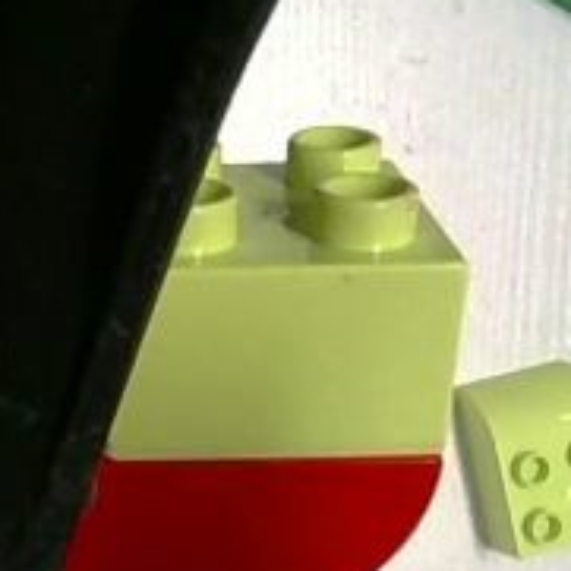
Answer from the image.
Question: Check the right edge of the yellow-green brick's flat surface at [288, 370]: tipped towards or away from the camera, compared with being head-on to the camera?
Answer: away from the camera

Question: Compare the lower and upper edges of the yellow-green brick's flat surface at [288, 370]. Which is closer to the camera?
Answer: the upper edge

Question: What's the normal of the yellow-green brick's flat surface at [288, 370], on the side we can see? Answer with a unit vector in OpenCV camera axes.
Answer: (0.15, 0.37, -0.92)

